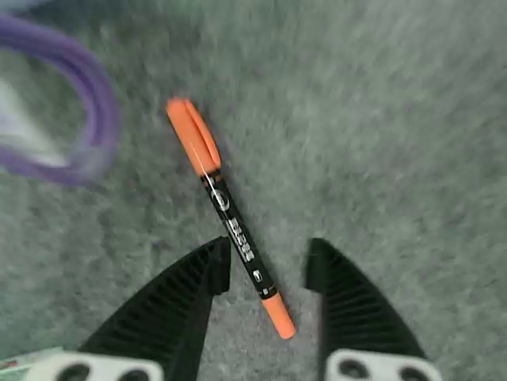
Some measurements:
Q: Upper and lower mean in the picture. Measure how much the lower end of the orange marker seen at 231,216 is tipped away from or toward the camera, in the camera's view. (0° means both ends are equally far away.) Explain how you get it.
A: Ends: lower 288,338; upper 174,97
Axis, upper to lower (right, down, forward): x=0.42, y=0.90, z=0.06
Result: away from the camera by 6°
